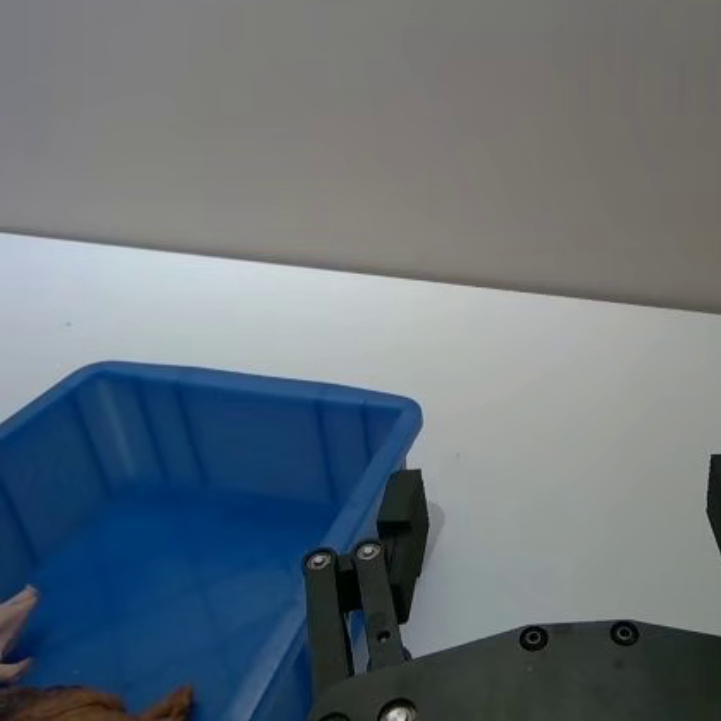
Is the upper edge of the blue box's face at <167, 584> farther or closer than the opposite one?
Farther.
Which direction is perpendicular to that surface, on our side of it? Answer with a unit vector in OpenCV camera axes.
(-0.07, -0.84, -0.54)
